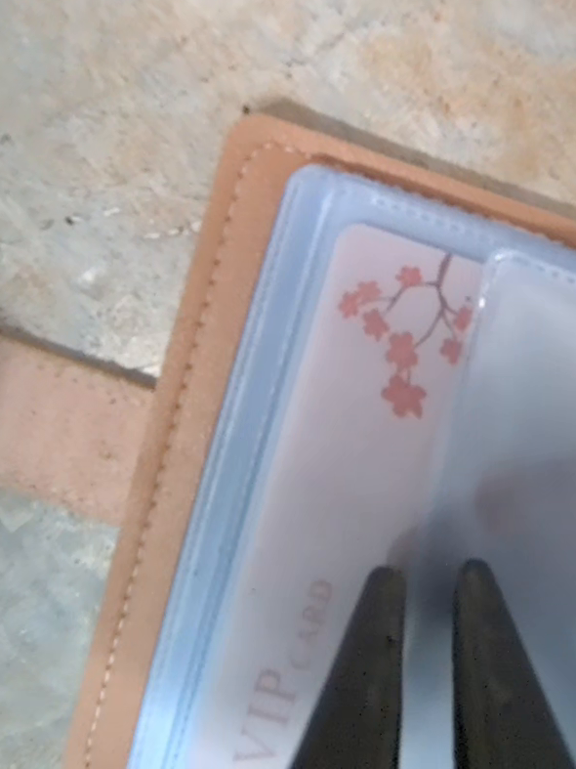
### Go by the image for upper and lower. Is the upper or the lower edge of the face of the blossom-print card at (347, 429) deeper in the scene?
The lower edge.

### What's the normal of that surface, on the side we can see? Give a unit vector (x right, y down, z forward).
[-0.21, 0.25, -0.95]

